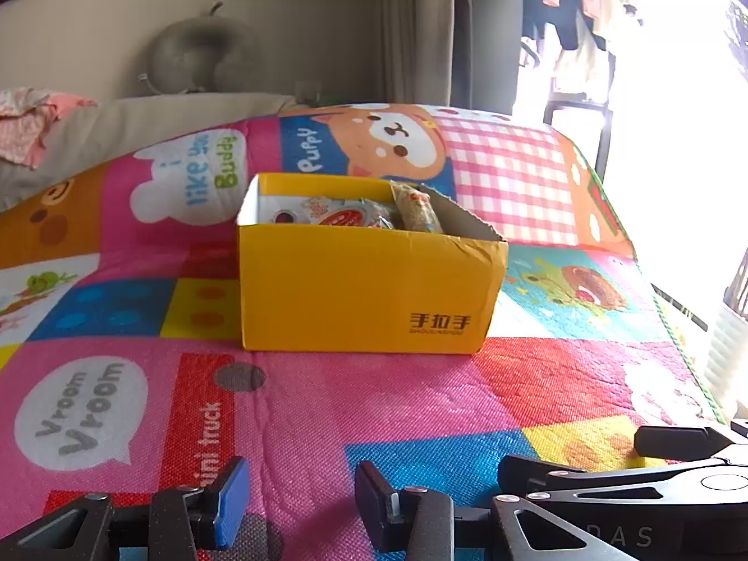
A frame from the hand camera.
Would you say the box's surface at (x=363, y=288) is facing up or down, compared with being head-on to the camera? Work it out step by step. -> Normal (right, down, forward): x=0.20, y=0.40, z=-0.90
Result: down
